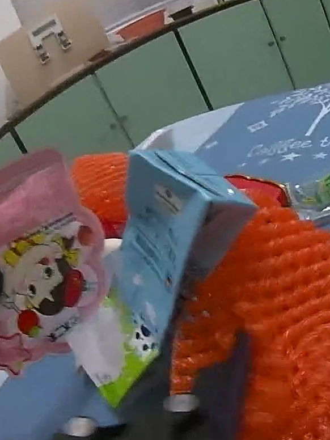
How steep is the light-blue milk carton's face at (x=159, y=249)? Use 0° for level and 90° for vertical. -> 51 degrees
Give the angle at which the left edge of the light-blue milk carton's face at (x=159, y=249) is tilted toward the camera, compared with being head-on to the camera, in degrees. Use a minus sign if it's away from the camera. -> -63
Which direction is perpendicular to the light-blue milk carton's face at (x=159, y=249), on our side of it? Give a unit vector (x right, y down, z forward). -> x=-0.88, y=0.01, z=-0.47
